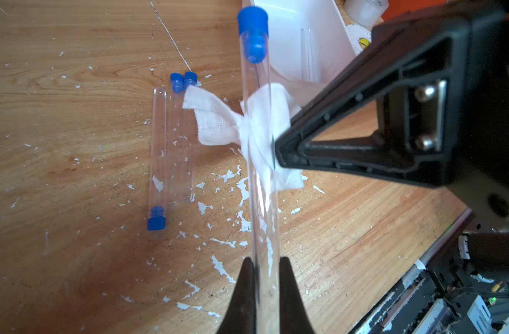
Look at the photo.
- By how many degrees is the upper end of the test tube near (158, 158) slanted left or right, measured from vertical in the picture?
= right by 1°
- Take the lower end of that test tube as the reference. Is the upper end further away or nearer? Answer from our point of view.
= further away
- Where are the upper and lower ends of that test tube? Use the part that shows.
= (159, 87) and (157, 230)
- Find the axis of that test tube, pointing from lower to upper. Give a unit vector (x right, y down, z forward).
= [-0.17, -0.92, 0.35]
